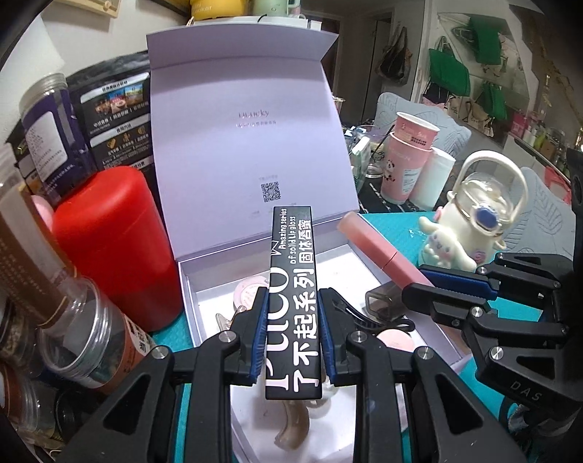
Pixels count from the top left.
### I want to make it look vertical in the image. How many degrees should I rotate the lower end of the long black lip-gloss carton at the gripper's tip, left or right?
0 deg.

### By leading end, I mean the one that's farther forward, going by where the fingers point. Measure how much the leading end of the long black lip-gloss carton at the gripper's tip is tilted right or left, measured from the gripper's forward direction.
Right by 1 deg.

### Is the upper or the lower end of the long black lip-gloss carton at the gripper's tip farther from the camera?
Upper.

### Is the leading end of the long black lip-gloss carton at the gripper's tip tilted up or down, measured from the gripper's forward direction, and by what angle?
Up by 36 deg.

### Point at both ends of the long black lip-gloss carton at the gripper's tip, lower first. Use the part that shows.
column 292, row 400 and column 293, row 206

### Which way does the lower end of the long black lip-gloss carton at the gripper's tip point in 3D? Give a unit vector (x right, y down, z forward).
x=-0.01, y=0.76, z=-0.65

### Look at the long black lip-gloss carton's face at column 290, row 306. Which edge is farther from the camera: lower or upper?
Upper.

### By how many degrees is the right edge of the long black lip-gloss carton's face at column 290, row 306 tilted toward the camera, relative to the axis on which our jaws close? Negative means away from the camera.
2

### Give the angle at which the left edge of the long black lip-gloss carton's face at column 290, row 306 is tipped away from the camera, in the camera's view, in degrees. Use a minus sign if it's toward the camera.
1

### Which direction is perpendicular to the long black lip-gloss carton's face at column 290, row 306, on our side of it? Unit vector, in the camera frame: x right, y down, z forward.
x=-0.02, y=-0.64, z=-0.76

